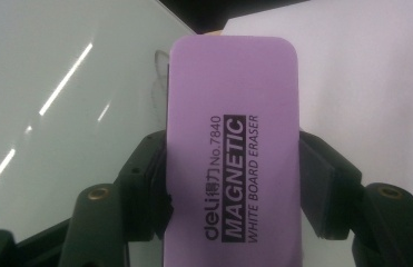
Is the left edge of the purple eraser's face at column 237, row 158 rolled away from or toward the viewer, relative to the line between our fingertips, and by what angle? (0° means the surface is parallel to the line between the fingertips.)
1 degree away
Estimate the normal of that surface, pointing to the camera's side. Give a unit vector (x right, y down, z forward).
[-0.01, -0.16, -0.99]
